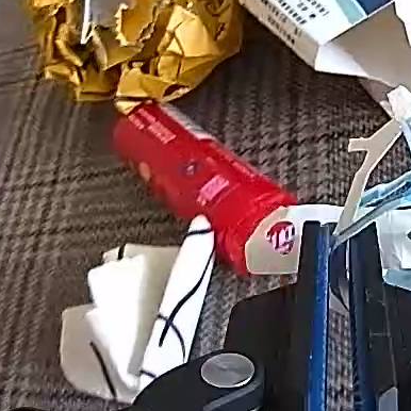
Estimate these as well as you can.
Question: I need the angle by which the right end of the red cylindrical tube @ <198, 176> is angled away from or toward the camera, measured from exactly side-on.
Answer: 43 deg toward

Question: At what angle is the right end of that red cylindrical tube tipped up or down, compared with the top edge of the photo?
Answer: 39 deg down

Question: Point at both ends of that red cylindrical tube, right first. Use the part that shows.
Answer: <274, 236> and <122, 114>

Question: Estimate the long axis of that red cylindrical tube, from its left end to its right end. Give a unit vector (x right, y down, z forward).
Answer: (0.59, 0.49, -0.64)

